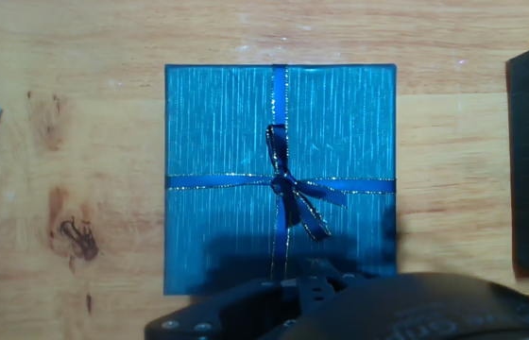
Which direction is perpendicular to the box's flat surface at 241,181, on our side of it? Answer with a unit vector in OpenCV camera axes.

x=0.04, y=-0.01, z=-1.00

